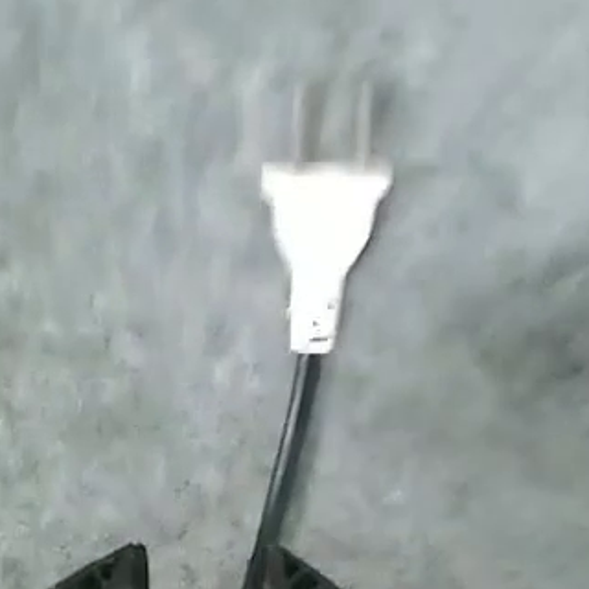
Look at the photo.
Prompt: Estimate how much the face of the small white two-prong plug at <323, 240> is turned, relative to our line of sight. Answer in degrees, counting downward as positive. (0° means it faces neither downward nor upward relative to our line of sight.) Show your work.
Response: Normal (right, down, forward): [0.09, 0.29, -0.95]
Result: 13

